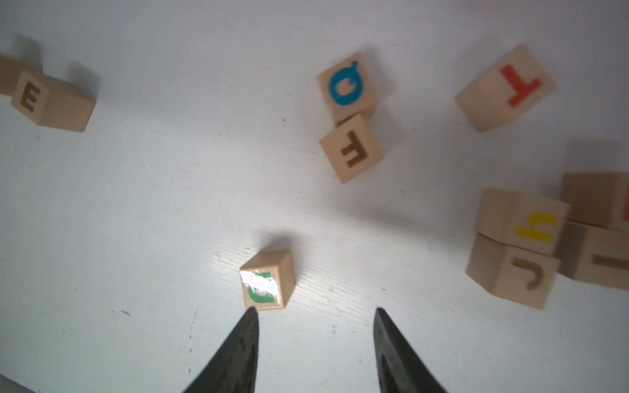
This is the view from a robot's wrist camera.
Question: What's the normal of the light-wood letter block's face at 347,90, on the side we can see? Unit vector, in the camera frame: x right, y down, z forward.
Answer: [-0.14, 0.07, -0.99]

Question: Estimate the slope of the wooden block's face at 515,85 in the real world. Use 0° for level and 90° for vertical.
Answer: 1 deg

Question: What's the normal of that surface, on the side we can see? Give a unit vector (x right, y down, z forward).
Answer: [-0.17, 0.07, -0.98]

